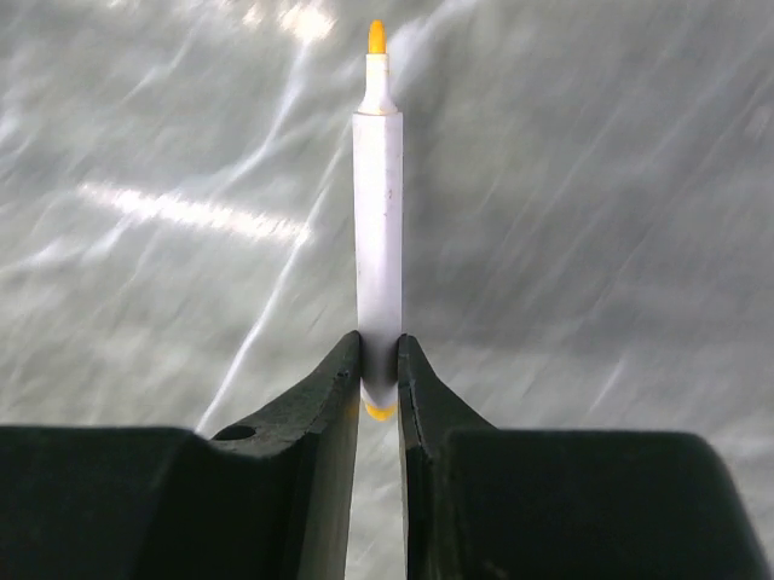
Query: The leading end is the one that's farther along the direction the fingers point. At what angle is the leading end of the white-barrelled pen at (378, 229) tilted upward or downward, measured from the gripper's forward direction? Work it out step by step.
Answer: Ends: upper (376, 21); lower (380, 419)
Axis, lower to upper (right, down, forward): (-0.01, -0.92, -0.40)
Fingers: (0.02, -0.77, 0.64)
Result: upward by 63°
